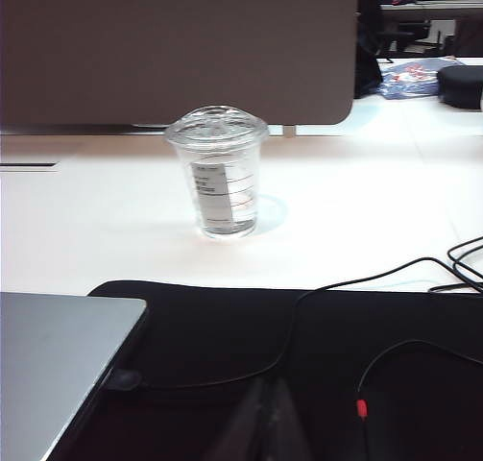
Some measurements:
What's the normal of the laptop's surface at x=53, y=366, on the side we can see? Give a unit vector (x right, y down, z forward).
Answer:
x=-0.10, y=-0.86, z=-0.50
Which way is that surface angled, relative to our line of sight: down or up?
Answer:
Up.
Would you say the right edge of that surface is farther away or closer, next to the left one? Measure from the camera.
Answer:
Closer.
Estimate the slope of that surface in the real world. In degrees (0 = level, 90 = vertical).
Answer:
1 degree.
